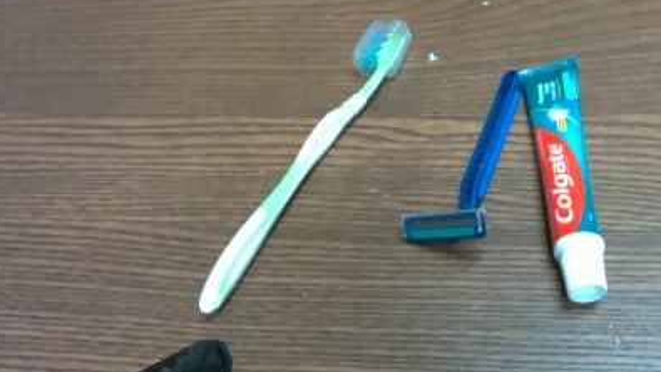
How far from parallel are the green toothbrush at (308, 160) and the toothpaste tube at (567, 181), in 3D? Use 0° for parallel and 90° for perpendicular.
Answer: 24 degrees
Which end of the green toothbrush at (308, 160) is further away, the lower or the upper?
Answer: The upper end
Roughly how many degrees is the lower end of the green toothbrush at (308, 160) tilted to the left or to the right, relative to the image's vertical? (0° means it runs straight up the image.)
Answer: To the left by 37 degrees
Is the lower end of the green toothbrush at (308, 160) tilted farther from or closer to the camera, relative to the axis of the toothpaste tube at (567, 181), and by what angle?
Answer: Farther from the camera by 14 degrees
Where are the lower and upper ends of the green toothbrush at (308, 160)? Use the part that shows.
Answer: (197, 309) and (408, 25)
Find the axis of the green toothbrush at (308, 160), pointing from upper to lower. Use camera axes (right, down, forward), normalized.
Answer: [-0.50, 0.76, -0.41]
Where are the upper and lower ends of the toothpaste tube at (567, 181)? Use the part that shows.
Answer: (548, 61) and (587, 303)
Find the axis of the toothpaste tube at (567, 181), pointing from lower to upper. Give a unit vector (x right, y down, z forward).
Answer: [0.14, -0.79, 0.60]
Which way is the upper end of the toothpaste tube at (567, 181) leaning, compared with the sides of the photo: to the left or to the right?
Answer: To the left
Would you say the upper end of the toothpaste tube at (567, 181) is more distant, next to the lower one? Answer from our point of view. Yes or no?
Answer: Yes
